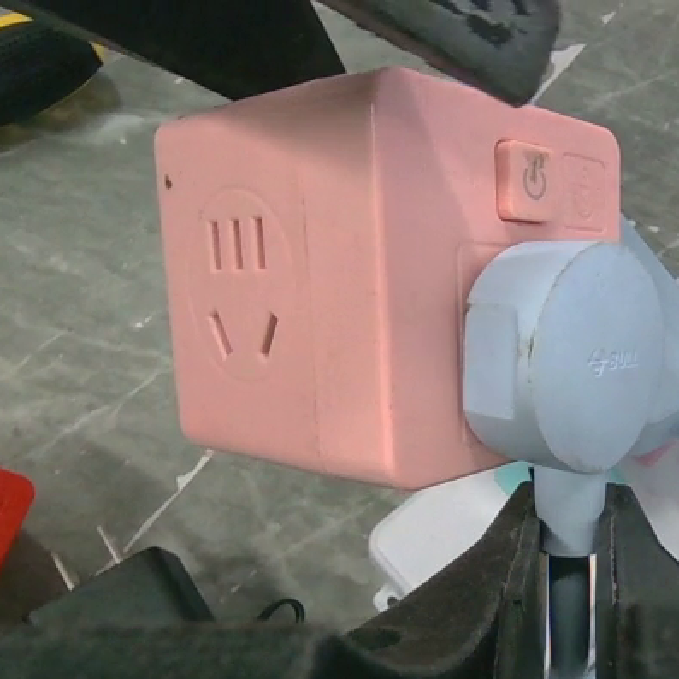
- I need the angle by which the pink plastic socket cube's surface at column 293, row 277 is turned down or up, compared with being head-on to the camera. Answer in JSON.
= {"direction": "down", "degrees": 2}
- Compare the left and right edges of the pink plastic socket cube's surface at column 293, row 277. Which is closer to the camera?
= the right edge
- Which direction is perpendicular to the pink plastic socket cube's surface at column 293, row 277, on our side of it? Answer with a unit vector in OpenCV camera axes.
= (-0.76, 0.08, -0.64)
